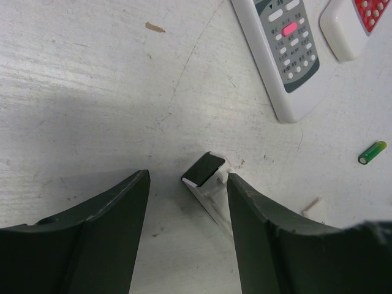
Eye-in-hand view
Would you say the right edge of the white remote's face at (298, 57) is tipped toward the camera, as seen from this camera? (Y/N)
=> N
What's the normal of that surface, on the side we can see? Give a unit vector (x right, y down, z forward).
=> [0.47, 0.17, -0.87]
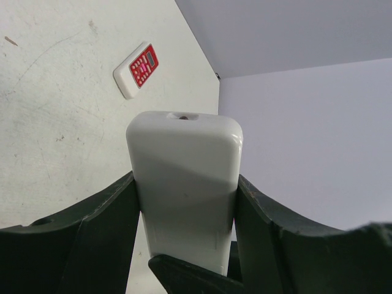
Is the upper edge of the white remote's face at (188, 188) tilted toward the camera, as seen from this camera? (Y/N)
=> Y
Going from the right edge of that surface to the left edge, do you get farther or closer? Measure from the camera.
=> farther
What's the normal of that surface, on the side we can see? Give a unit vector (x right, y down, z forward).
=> [-0.14, 0.51, -0.85]
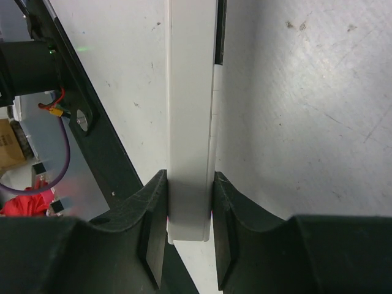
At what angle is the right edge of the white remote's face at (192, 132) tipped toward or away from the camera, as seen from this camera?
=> 3° toward
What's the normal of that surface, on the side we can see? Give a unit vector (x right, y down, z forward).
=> [-0.03, 0.38, -0.93]
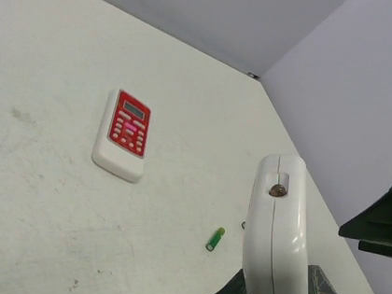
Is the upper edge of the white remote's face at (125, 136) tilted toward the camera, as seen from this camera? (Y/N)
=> N
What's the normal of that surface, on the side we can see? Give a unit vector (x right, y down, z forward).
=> [0.61, -0.59, -0.53]
